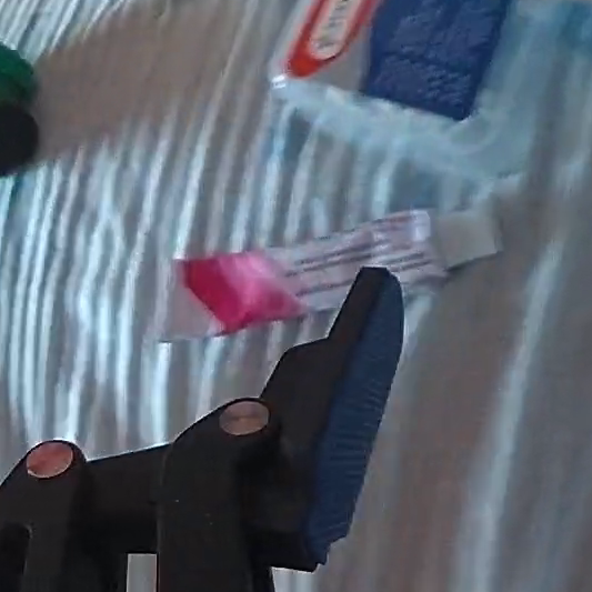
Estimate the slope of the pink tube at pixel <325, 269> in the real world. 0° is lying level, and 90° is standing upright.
0°
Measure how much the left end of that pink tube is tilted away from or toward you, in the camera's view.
22° away from me
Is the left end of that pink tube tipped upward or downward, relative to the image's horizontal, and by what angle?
16° downward
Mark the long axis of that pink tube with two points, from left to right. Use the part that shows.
<156, 314> and <495, 218>
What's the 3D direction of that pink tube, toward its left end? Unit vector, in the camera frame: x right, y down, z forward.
[-0.88, 0.25, 0.40]
